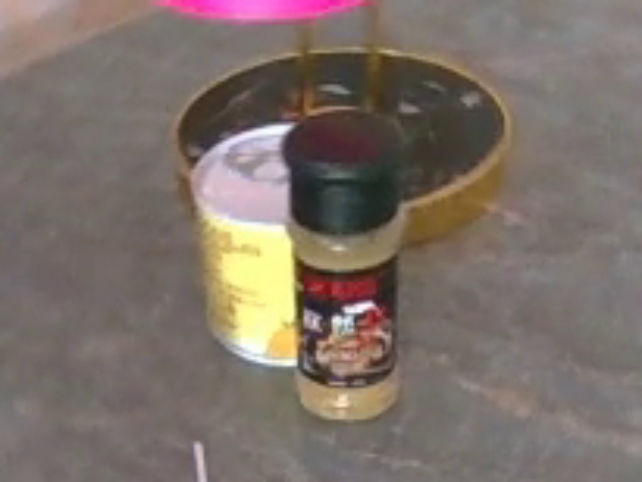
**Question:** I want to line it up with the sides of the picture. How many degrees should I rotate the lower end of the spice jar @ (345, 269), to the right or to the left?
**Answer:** turn it 1 degree to the right

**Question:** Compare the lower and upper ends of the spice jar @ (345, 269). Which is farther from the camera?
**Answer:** the lower end

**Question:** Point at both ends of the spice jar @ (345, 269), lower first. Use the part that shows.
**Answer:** (343, 420) and (347, 111)

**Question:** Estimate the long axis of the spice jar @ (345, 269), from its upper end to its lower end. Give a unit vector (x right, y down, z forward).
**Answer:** (0.01, 0.88, 0.48)

